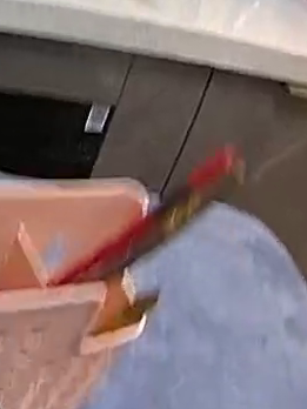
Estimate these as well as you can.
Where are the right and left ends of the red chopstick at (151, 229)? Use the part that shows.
(241, 157) and (56, 295)

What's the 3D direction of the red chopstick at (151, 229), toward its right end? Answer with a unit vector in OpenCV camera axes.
x=0.78, y=-0.55, z=-0.29

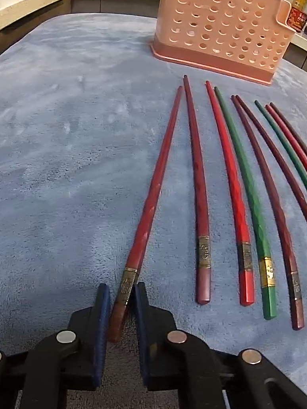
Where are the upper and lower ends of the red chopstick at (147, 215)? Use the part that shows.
(180, 87) and (109, 342)

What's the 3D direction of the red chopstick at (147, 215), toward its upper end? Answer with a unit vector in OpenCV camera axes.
x=0.22, y=-0.80, z=0.56

